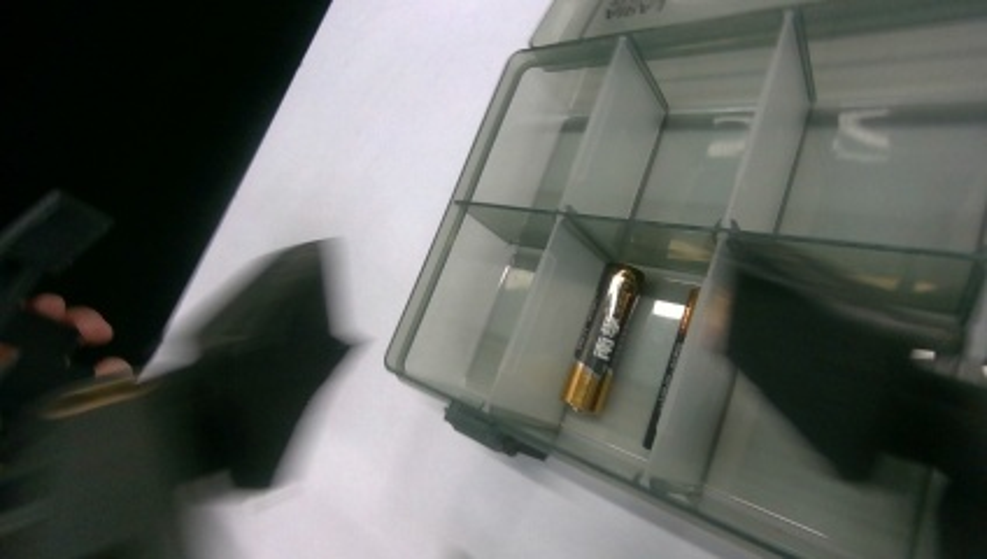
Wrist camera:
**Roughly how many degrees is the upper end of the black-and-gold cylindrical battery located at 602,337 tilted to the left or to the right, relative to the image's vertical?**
18 deg to the right

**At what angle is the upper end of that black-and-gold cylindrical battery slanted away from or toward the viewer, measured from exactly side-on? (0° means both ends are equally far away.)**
9 deg away from the viewer

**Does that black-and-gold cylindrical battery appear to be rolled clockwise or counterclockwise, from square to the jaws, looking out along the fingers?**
clockwise

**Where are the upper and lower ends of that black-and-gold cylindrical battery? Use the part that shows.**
625,265 and 578,411

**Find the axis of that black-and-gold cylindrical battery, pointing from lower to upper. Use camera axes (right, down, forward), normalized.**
(0.34, -0.92, 0.19)

